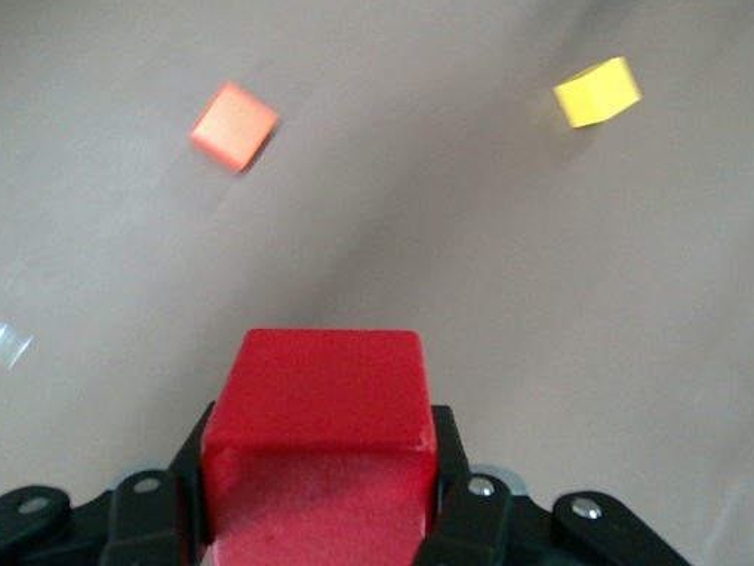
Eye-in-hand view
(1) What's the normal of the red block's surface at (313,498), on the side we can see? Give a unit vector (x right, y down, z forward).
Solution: [0.01, 0.33, -0.94]
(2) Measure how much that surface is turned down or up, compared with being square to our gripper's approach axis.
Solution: Down by 8 degrees
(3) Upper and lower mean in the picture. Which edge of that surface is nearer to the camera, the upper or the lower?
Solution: Upper
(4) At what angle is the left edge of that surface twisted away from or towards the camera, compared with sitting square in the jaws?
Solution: 0 degrees
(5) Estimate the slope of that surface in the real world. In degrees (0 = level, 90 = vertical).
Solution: 23 degrees
